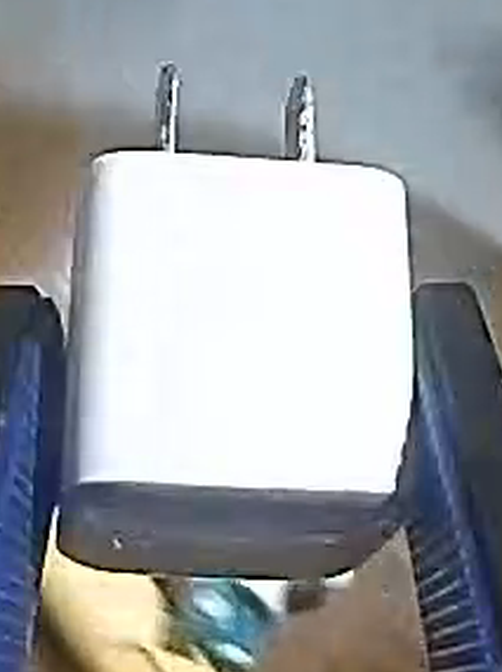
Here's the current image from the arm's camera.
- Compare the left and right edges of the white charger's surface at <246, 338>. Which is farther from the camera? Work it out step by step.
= Normal (right, down, forward): [0.15, -0.28, -0.95]
Result: Right
